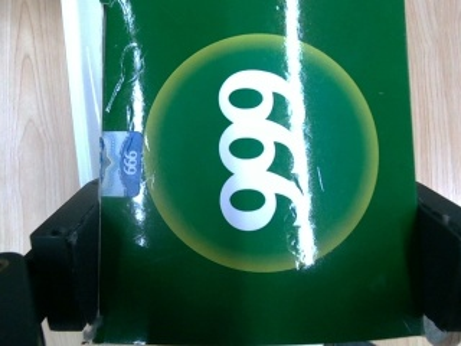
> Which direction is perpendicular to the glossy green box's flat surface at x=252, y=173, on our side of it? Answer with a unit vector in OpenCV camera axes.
[0.04, -0.02, -1.00]
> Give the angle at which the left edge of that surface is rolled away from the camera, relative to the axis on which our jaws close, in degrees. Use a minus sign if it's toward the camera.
-1
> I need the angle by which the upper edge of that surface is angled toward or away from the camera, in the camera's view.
away from the camera by 1°
